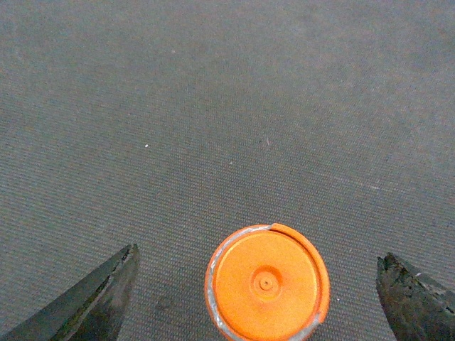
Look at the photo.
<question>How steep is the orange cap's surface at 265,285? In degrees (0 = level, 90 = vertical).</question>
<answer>6 degrees</answer>
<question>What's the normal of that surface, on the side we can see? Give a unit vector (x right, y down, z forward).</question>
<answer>[0.04, -0.41, -0.91]</answer>
